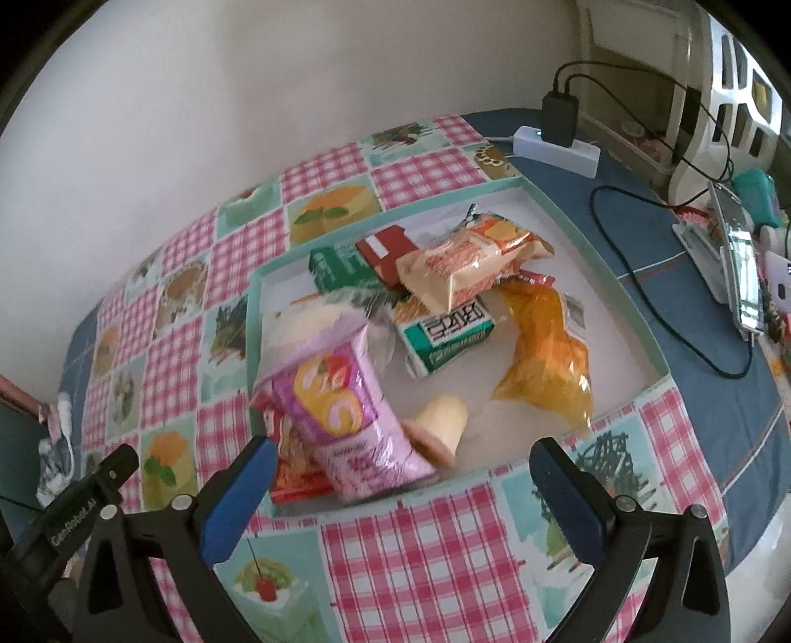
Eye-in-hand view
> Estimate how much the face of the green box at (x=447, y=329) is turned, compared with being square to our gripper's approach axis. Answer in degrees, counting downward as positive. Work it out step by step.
Normal (right, down, forward): [-0.13, -0.51, -0.85]
Fingers: [0.02, -0.17, 0.99]
Result: -41
